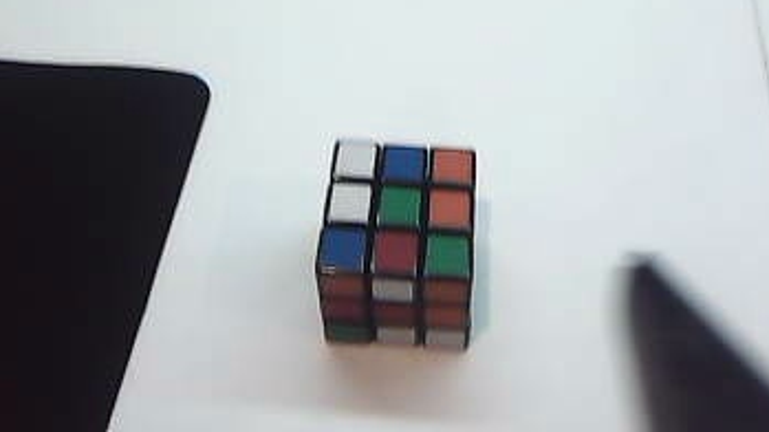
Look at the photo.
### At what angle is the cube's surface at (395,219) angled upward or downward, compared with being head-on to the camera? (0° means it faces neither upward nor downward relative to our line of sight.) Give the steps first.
Normal (right, down, forward): (0.00, -0.51, -0.86)
Result: up by 30 degrees

